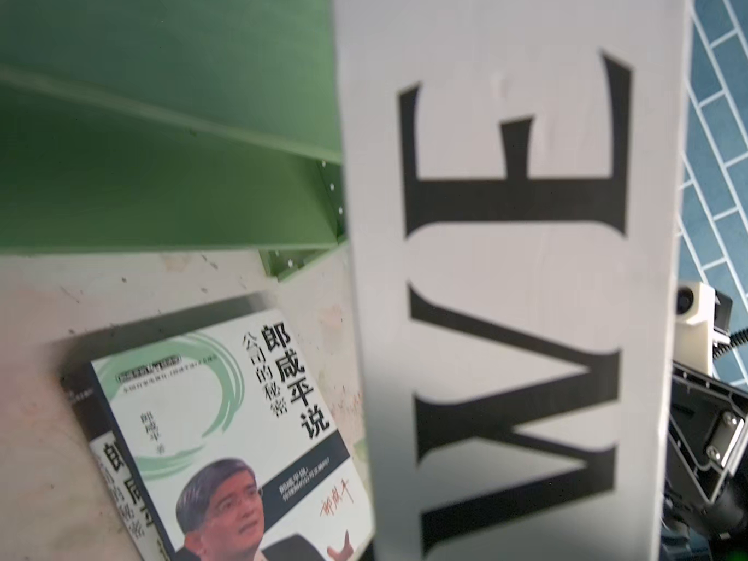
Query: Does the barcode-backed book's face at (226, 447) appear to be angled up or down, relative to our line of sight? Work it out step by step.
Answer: Normal (right, down, forward): [0.64, -0.38, -0.67]
Result: Up.
